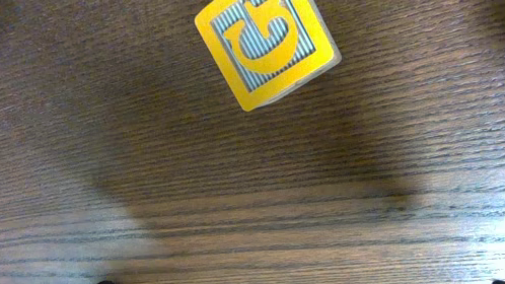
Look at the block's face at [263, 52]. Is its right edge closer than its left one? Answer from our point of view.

yes

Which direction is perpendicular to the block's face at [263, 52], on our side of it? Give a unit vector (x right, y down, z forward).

x=-0.32, y=0.16, z=-0.93

